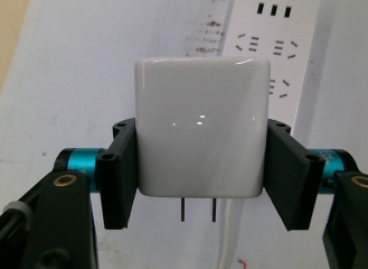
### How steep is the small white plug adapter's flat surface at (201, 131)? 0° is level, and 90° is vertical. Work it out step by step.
Normal (right, down, forward): [0.00, 0.17, -0.99]
Up: [-0.13, -0.15, -0.98]
Result: 20 degrees

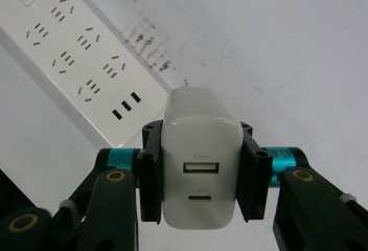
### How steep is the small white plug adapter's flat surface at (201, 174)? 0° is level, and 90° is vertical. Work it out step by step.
Normal (right, down, forward): [0.06, 0.30, -0.95]
Up: [0.05, 0.05, -1.00]
Result: 15 degrees

